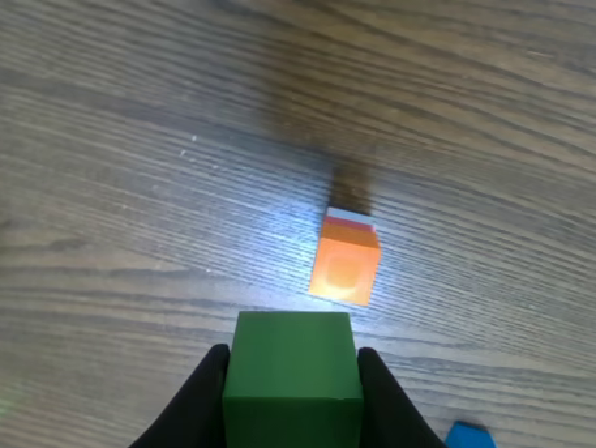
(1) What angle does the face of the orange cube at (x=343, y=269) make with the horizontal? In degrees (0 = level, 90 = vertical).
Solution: 2°
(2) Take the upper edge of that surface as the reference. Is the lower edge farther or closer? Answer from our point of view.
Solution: Farther
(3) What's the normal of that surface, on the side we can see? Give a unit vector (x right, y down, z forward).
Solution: [-0.12, 0.23, -0.97]
